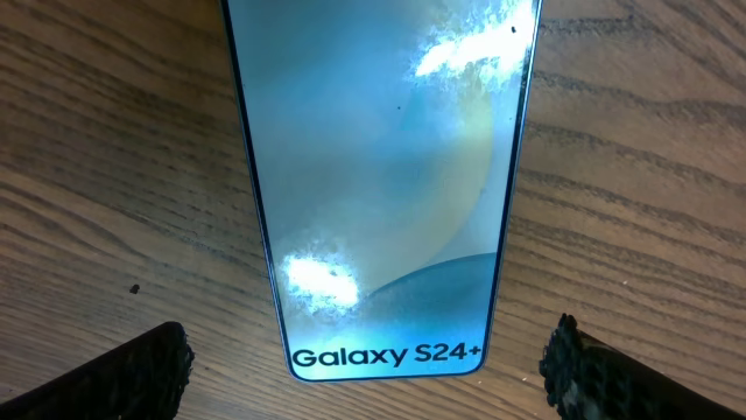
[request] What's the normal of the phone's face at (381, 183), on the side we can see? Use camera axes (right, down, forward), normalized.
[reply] [0.03, 0.46, -0.89]
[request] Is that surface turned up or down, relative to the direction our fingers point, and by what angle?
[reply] Down by 1 degree
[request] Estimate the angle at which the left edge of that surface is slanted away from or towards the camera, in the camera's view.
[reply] Towards by 3 degrees
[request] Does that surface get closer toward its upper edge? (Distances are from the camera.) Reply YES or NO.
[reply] YES
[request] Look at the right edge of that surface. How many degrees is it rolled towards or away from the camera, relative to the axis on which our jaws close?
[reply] Away by 2 degrees
